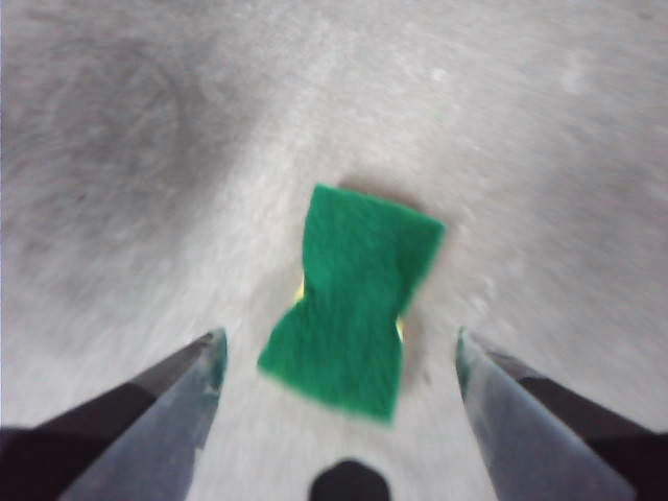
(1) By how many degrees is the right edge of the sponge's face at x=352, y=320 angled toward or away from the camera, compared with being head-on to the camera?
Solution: Away by 8°
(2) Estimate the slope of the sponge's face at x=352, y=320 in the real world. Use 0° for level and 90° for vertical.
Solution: 9°
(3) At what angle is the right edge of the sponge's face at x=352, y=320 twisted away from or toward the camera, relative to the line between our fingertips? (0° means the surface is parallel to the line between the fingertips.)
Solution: Away by 7°
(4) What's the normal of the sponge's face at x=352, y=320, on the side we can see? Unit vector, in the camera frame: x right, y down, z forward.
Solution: x=0.11, y=-0.15, z=-0.98
